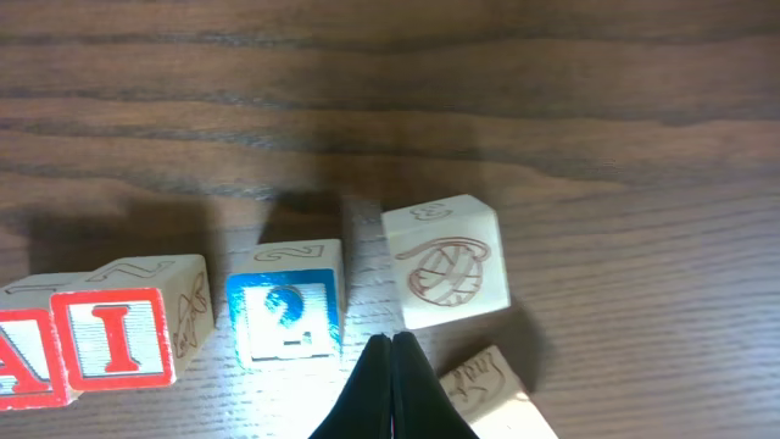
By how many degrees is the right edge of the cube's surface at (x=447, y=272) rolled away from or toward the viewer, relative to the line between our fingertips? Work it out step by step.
Normal (right, down, forward): [0.06, 0.20, -0.98]
Line between the fingertips: [1.00, 0.01, 0.00]
Result: 4° away
